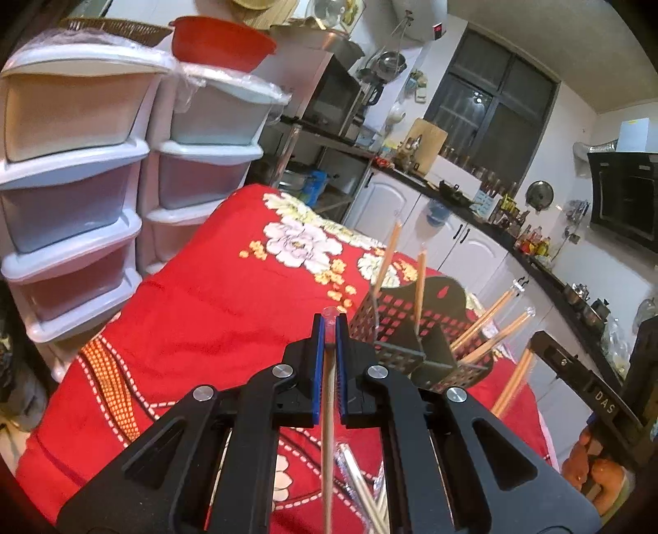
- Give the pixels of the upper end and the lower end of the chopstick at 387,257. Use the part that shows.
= 399,220 and 374,294
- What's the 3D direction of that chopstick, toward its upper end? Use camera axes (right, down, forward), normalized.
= [0.24, -0.90, -0.37]
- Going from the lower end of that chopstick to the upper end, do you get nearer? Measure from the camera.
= Yes
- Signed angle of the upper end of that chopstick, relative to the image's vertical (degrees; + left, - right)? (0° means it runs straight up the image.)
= -19
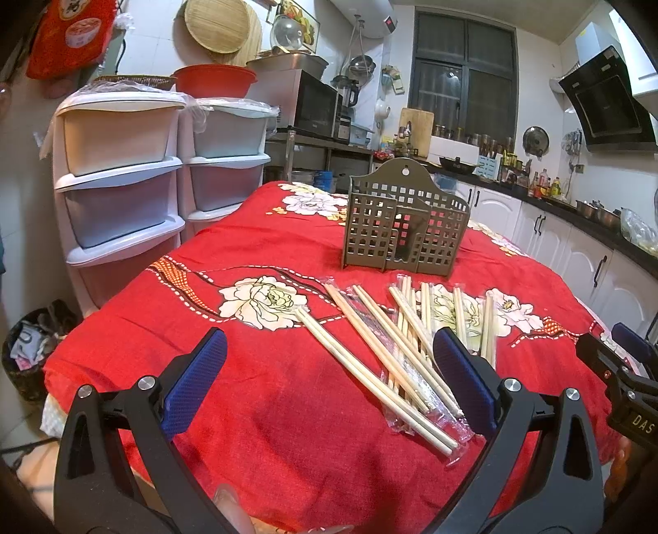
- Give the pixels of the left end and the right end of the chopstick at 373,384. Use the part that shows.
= 297,309 and 453,451
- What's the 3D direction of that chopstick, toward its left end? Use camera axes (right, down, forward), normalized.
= [-0.58, -0.40, 0.70]
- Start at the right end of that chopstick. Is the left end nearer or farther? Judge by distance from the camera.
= Farther
